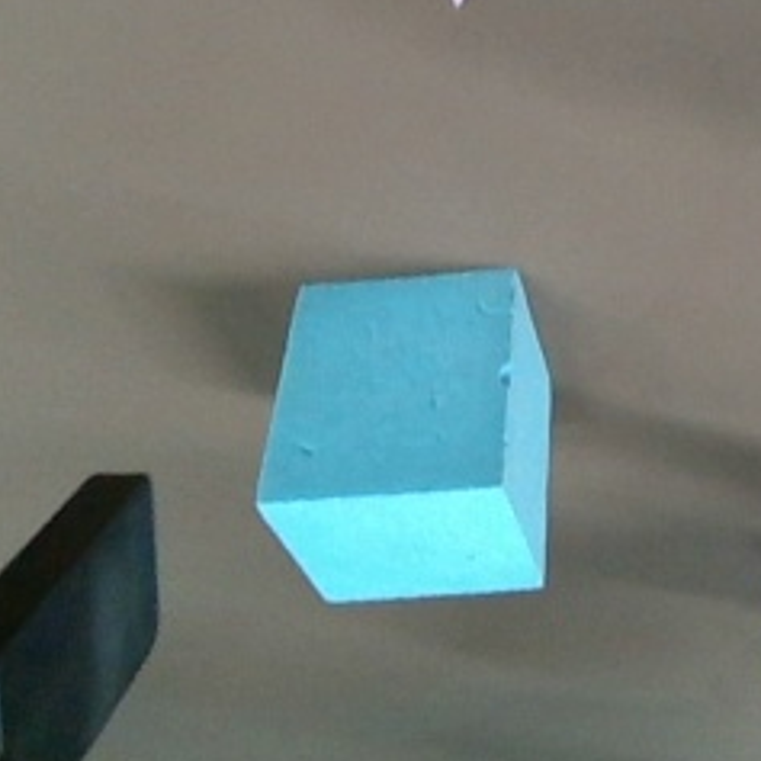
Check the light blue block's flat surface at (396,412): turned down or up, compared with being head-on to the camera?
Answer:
up
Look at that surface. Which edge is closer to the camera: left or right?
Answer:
the right edge
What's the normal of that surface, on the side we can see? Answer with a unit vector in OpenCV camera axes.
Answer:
x=-0.24, y=-0.50, z=-0.83
